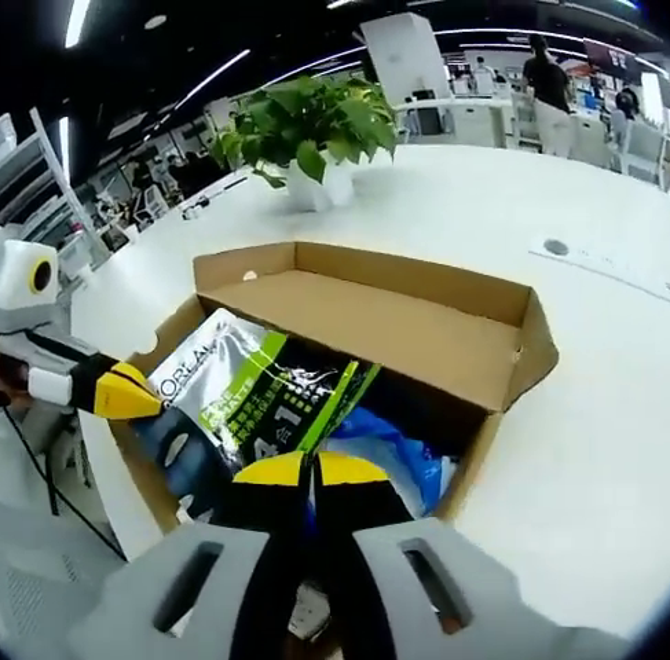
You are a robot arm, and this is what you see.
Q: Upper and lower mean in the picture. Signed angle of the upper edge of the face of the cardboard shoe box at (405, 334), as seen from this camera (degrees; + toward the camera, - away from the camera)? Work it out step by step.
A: Normal (right, down, forward): (0.05, -0.92, -0.39)
Result: -67
